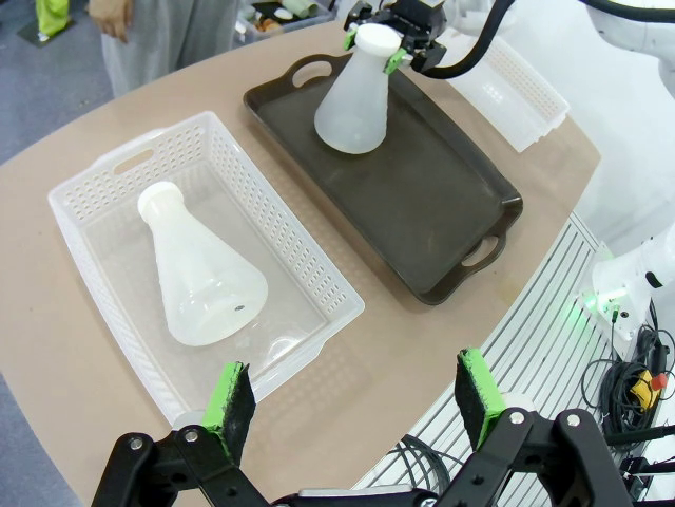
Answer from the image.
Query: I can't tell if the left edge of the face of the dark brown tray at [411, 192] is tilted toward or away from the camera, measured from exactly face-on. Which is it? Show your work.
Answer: Normal (right, down, forward): (0.27, -0.38, -0.88)
Result: Toward the camera.
